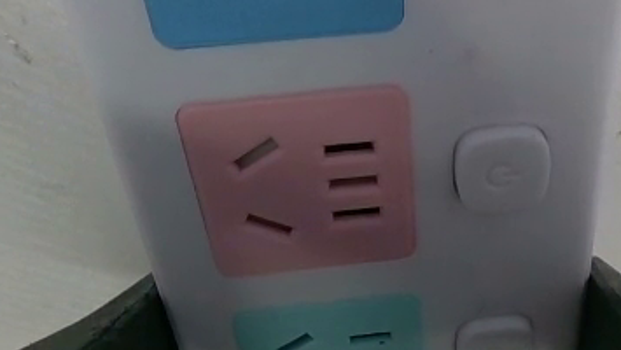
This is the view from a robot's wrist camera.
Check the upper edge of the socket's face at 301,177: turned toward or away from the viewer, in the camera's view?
Toward.
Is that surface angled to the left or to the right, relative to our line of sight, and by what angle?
3° left.
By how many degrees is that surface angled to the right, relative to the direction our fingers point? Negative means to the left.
6
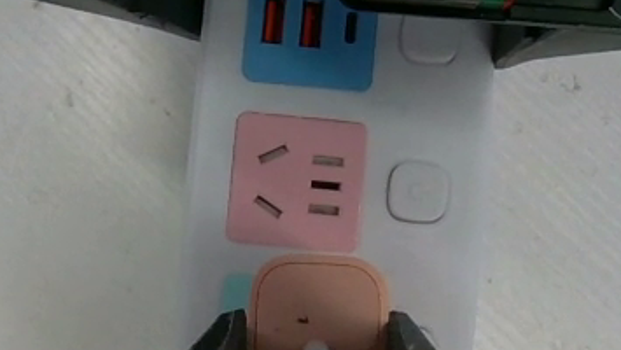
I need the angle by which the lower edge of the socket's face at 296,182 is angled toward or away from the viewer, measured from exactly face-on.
7° toward.
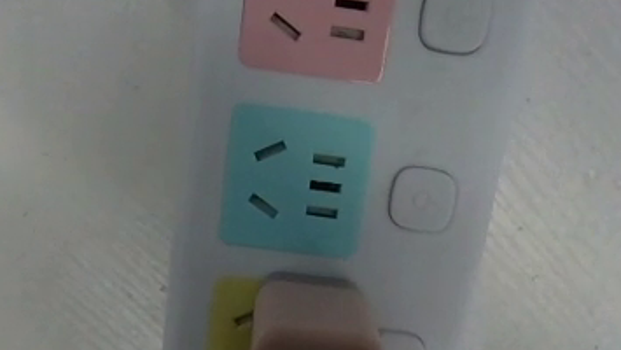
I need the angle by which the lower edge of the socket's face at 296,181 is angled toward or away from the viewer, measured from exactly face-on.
6° away.
